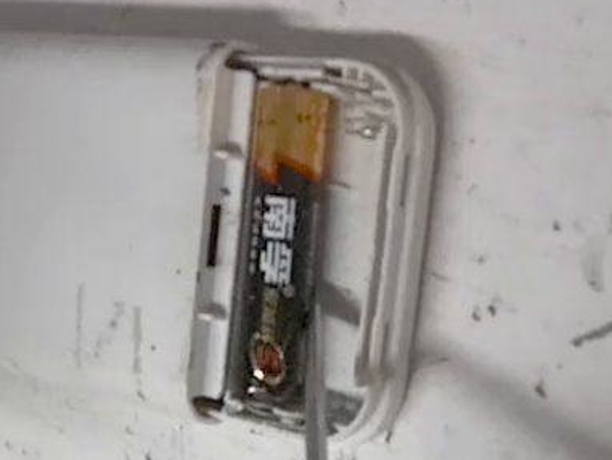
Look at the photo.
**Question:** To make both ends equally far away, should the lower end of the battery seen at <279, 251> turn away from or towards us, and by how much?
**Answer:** 0°

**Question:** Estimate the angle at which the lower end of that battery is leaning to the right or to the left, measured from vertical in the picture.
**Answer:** To the left by 6°

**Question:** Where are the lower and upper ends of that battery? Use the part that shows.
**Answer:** <261, 414> and <298, 83>

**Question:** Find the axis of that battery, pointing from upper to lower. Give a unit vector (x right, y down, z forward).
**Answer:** [-0.12, 0.99, -0.03]

